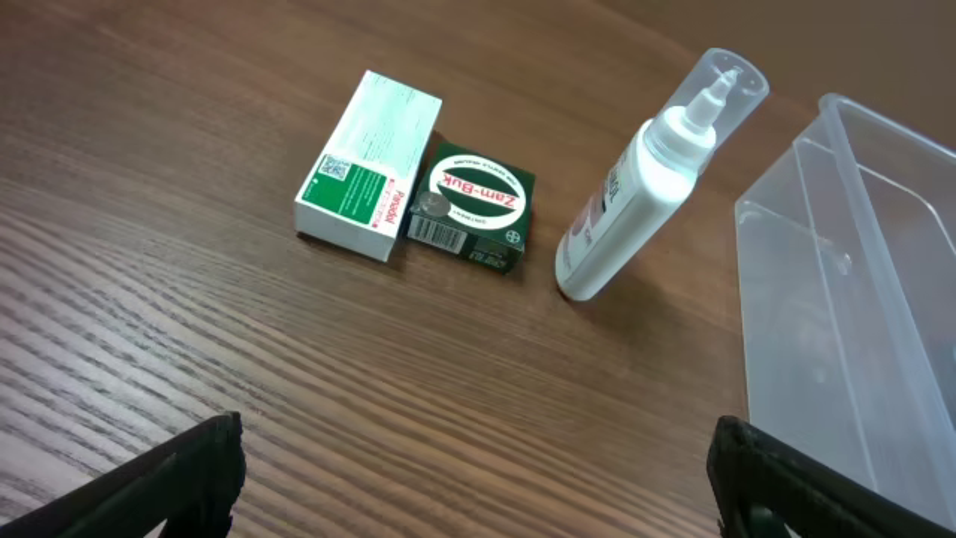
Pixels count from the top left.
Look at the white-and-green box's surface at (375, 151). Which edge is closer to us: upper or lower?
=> Lower
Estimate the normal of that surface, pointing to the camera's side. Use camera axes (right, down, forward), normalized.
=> x=0.30, y=-0.55, z=-0.77
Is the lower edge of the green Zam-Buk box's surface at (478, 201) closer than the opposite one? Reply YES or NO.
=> YES
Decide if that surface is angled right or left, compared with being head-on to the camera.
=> Right
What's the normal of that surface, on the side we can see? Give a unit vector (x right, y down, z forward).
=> x=0.25, y=-0.55, z=-0.80
